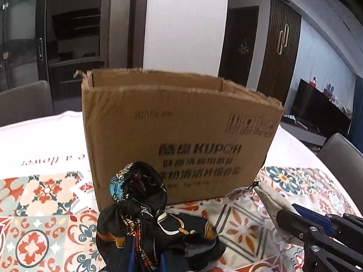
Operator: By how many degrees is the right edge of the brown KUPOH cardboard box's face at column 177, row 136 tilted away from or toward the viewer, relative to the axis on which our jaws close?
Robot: 12° away.
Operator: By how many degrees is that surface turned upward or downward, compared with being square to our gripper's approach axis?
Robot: 31° down.
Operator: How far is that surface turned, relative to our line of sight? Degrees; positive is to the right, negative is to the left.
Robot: 23
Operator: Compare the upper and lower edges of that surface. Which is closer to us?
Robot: Upper.
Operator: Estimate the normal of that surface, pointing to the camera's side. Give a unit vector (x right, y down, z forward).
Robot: [0.36, 0.46, -0.81]
